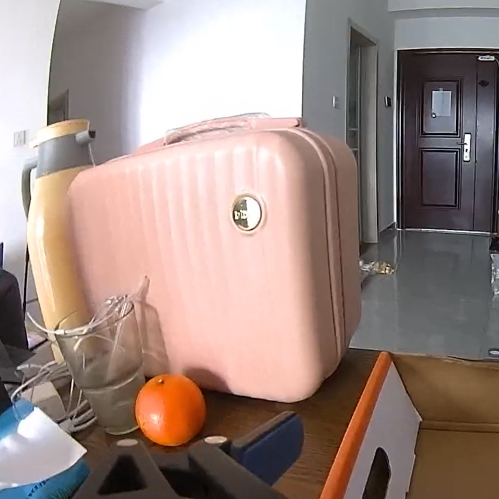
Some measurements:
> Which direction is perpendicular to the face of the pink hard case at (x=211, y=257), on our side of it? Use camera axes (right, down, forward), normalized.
(-0.50, 0.26, -0.83)
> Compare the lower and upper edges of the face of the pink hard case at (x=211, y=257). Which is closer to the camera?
upper
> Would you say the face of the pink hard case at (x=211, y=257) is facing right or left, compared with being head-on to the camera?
left
